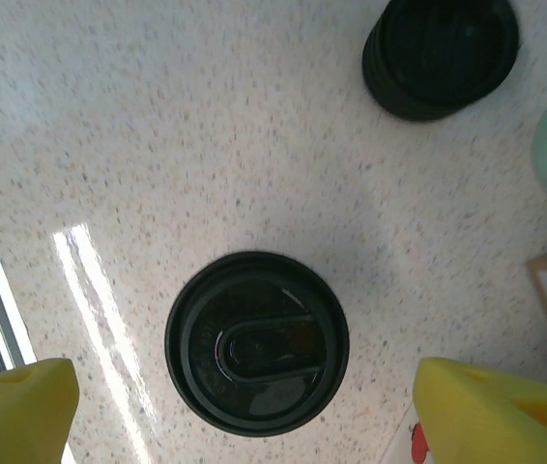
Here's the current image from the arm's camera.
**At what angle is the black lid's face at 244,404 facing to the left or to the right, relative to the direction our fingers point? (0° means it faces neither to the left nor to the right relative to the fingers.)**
1 degree left

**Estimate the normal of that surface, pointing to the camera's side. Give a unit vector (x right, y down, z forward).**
(0.06, -0.04, -1.00)

